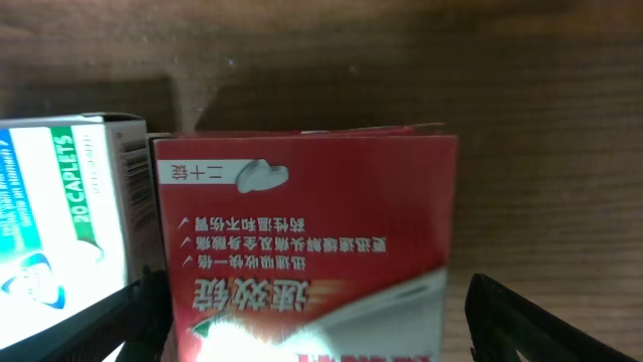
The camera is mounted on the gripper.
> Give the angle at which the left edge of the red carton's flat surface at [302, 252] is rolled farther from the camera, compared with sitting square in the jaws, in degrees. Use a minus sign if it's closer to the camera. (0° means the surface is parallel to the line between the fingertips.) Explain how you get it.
Normal (right, down, forward): [-0.03, 0.18, -0.98]
Line between the fingertips: [1.00, 0.01, 0.00]
Result: 2
